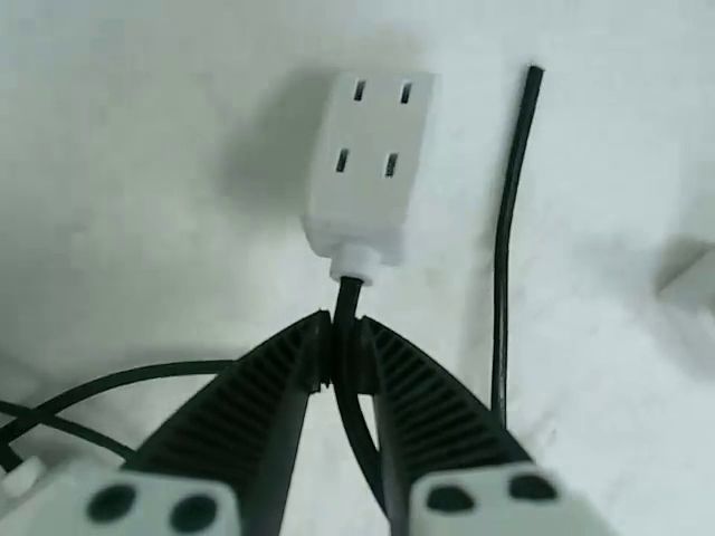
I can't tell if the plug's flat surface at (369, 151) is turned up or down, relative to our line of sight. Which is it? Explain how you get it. Normal (right, down, forward): x=-0.21, y=-0.23, z=-0.95
Result: up
